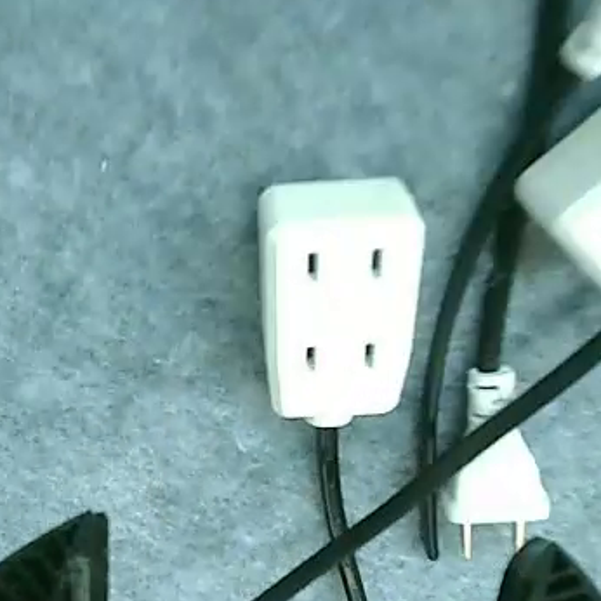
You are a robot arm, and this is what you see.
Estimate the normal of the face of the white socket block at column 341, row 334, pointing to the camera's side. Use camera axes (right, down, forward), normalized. (0.12, 0.47, -0.87)
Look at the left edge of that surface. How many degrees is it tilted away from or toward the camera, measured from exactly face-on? 11 degrees toward.
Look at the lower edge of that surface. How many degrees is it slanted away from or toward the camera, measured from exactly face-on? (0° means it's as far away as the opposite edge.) 31 degrees away.
